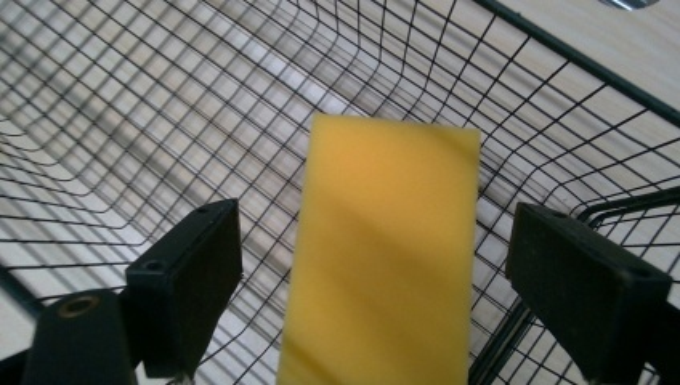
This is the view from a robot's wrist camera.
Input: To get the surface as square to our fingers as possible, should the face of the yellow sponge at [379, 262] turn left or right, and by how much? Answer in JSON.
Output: {"turn": "right", "degrees": 5}
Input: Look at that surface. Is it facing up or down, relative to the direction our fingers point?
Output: up
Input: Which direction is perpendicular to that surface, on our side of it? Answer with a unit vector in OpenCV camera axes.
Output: [-0.07, -0.19, -0.98]
